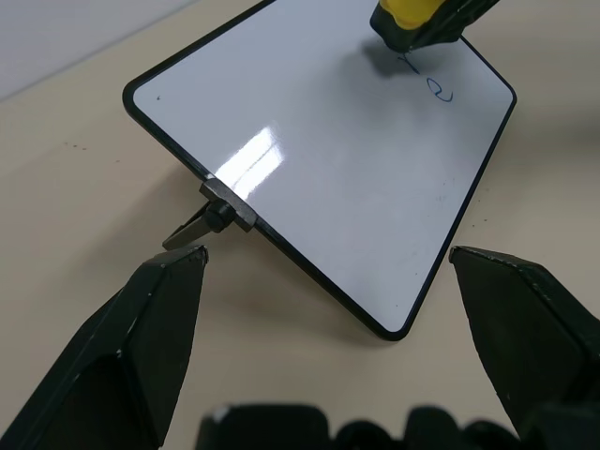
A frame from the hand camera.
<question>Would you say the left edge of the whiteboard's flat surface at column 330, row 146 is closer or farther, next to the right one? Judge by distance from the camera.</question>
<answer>closer</answer>
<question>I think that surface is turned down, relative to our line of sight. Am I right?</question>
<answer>no</answer>
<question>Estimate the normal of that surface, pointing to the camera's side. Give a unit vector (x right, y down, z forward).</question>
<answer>x=0.41, y=-0.32, z=-0.85</answer>
